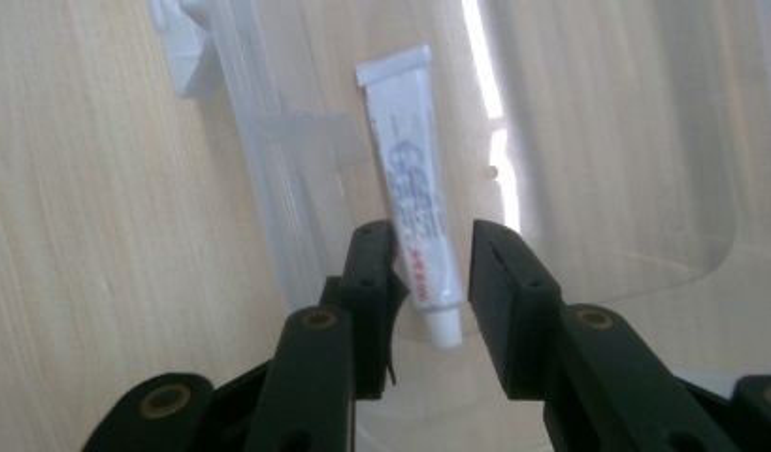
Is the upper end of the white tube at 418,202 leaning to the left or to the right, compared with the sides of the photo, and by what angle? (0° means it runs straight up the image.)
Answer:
Left by 11°.
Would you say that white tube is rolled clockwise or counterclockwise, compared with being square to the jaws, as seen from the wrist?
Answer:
CCW.
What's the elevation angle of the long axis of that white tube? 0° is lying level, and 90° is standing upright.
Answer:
3°.
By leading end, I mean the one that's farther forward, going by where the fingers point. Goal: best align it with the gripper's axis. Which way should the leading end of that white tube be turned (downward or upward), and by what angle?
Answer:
Turn it down by 73°.
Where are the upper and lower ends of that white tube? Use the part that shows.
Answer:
389,53 and 446,347
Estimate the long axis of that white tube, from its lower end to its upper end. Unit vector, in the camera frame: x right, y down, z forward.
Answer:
[-0.19, -0.98, -0.01]
